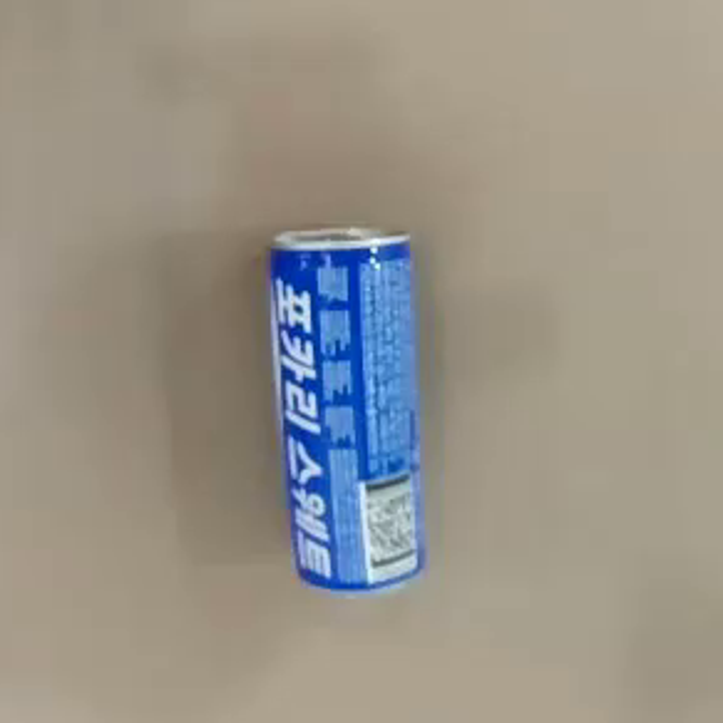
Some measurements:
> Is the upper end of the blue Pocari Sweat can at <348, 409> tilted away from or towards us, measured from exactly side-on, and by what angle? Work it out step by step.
Ends: upper <342, 228>; lower <359, 589>
Axis, lower to upper (right, down, forward): (-0.04, -0.98, -0.21)
Result: towards by 16°
